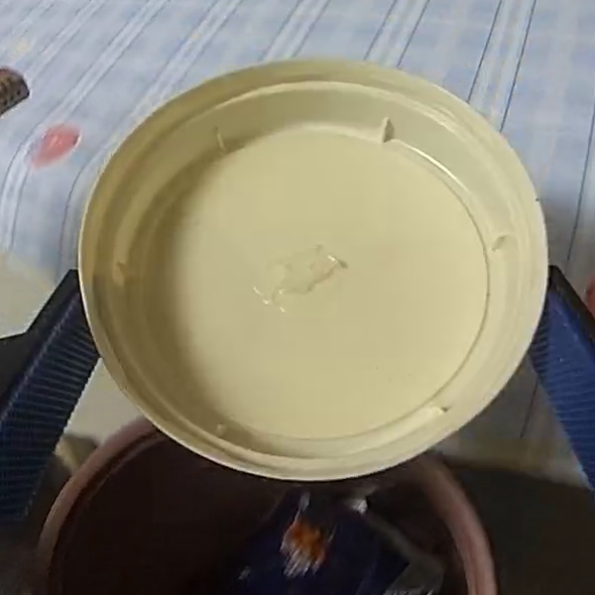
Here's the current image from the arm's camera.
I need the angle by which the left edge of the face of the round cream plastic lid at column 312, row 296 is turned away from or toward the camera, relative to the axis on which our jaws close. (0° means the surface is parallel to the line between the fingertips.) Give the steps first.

Normal (right, down, forward): [-0.07, -0.33, -0.94]
Line between the fingertips: [1.00, 0.01, -0.03]
Result: away from the camera by 3°

